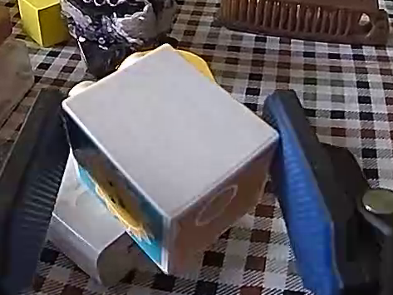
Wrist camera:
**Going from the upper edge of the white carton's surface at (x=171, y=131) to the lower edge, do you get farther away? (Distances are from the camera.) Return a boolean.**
false

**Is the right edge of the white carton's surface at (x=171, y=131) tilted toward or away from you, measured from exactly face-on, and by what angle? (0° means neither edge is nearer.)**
2° away

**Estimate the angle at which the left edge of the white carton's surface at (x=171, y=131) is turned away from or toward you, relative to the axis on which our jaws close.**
1° toward

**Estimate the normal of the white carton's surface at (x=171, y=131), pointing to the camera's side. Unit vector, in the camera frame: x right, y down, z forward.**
x=0.06, y=-0.54, z=-0.84

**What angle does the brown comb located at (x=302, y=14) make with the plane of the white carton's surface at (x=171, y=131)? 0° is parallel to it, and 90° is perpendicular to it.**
6°

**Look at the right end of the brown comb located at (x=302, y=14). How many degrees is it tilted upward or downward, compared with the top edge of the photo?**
7° down

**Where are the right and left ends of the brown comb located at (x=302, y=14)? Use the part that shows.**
(x=389, y=25) and (x=215, y=3)

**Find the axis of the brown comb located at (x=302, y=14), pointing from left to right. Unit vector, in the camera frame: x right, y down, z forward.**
x=0.96, y=0.20, z=-0.19

